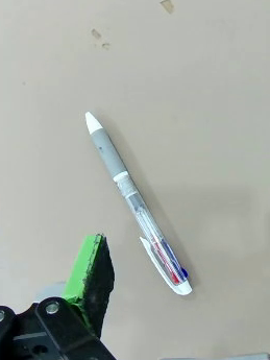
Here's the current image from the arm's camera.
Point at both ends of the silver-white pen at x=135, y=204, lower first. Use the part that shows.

x=185, y=295 and x=89, y=111

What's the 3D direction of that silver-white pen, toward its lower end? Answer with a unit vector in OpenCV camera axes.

(0.46, 0.88, -0.12)

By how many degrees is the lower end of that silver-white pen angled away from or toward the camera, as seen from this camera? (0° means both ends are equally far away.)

toward by 4 degrees

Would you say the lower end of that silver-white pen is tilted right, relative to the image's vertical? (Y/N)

Y

